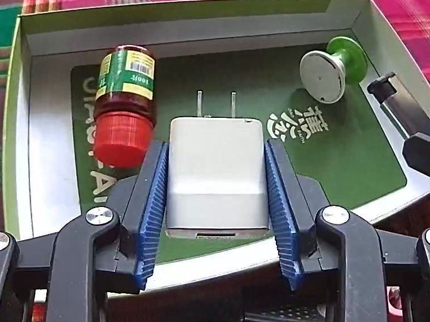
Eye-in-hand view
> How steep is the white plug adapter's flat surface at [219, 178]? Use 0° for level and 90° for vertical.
7 deg
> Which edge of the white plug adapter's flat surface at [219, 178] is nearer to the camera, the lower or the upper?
Lower
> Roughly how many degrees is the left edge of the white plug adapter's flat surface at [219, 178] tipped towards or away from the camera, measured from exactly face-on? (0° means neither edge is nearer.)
4 deg towards
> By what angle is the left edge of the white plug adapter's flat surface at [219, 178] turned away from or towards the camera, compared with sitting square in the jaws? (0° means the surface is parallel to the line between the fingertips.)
2 deg towards
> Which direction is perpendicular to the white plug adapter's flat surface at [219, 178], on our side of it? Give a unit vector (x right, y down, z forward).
[0.06, -0.35, -0.93]
